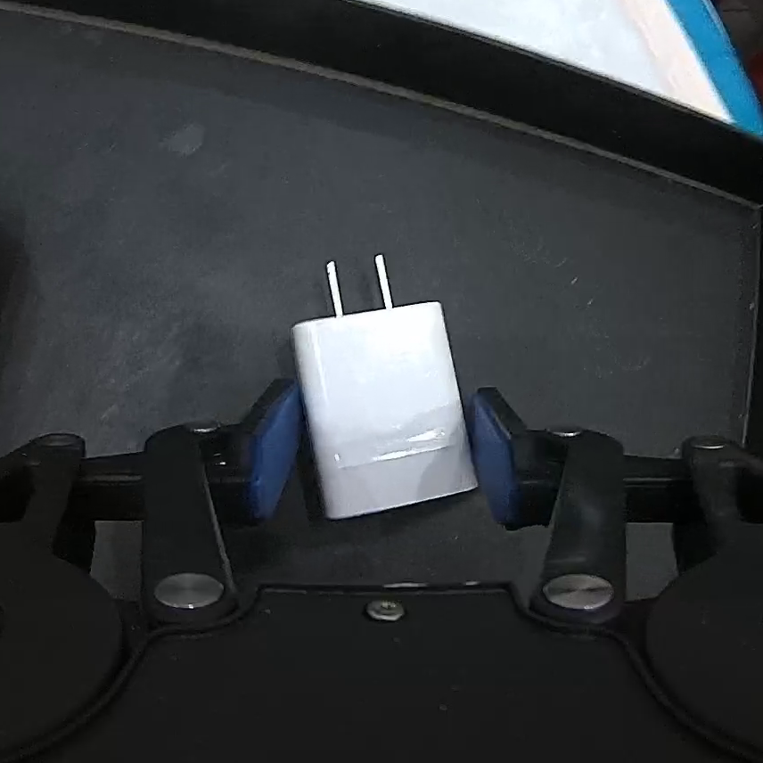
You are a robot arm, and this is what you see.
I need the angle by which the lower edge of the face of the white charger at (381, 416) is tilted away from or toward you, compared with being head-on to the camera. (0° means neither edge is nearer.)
0 deg

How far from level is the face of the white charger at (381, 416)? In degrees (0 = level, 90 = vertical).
4 deg

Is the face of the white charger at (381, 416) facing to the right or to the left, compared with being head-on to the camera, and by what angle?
right by 8 deg

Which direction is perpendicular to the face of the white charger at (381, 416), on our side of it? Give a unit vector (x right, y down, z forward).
(0.14, -0.05, -0.99)

